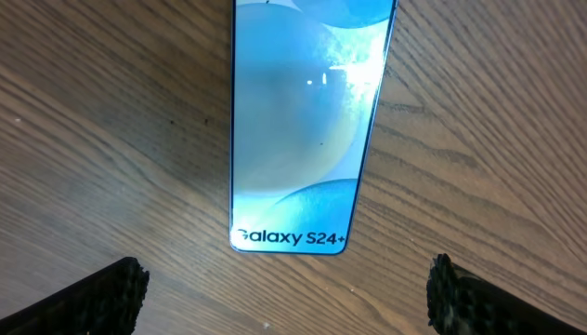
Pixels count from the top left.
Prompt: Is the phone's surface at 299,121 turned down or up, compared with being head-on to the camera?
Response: down

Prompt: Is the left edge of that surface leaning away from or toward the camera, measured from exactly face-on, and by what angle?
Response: toward the camera by 4 degrees

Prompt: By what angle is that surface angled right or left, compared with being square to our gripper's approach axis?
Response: right by 2 degrees

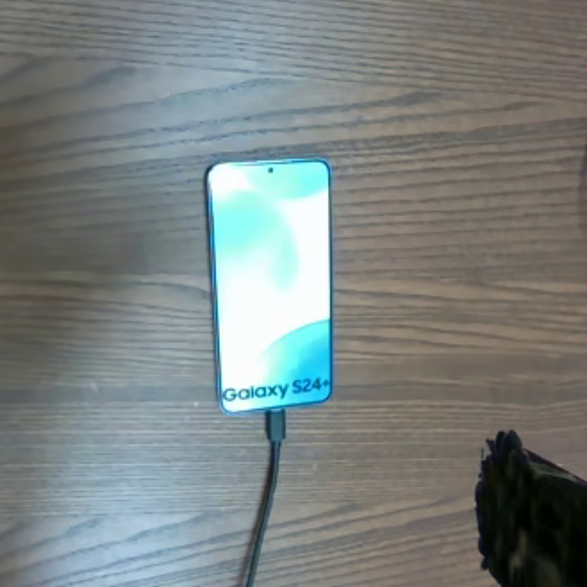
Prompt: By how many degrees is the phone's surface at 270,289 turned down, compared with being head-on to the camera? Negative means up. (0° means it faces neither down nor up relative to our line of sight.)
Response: 14

